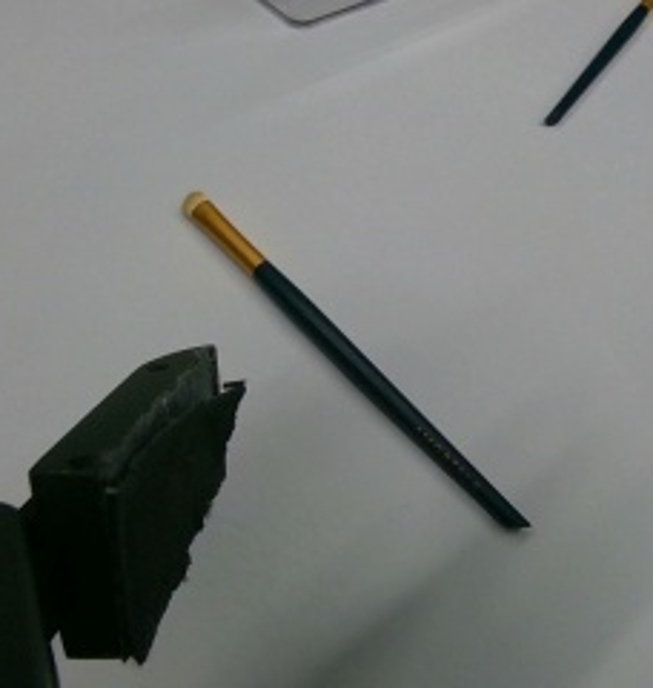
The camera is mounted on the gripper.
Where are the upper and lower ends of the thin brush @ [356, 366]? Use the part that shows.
[189, 197] and [522, 532]
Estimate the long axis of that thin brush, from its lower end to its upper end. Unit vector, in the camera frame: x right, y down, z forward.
[-0.63, -0.64, 0.44]
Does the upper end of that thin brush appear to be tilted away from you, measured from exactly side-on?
Yes
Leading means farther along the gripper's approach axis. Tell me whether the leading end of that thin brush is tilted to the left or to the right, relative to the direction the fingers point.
Left
